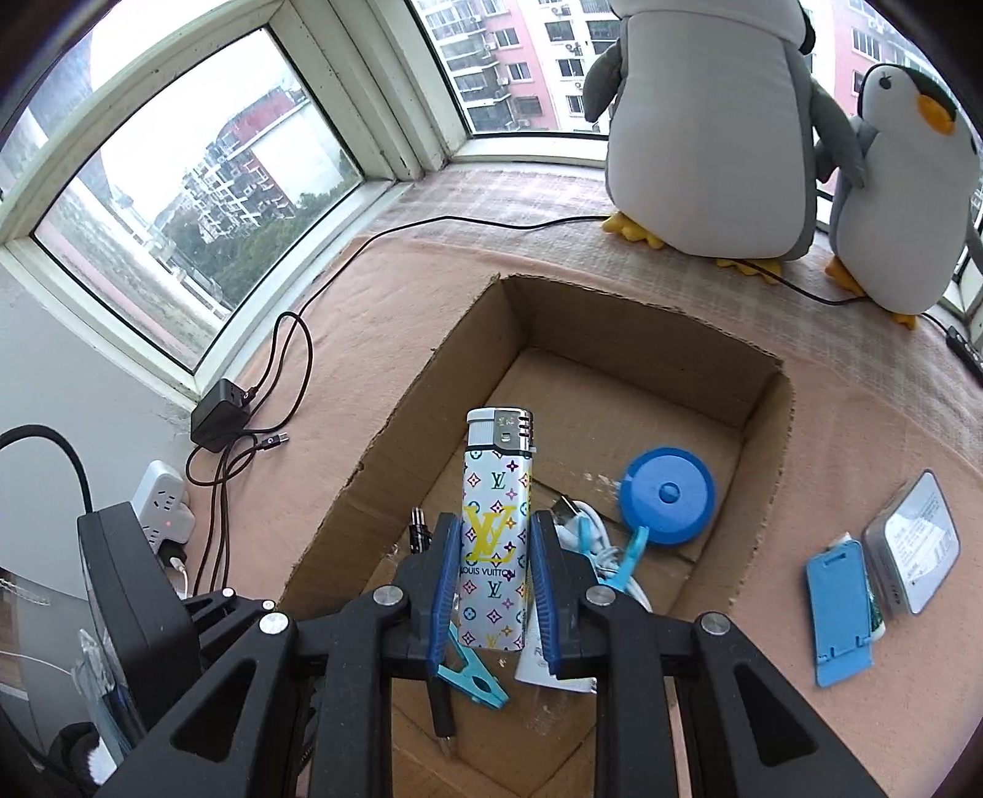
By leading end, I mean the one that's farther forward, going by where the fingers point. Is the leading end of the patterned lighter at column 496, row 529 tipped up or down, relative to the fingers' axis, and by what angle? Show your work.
Ends: upper column 502, row 408; lower column 489, row 650
Axis, lower to upper (right, down, forward): (0.05, -0.96, 0.28)
Fingers: (0.00, -0.19, 0.98)
Result: 63° up.
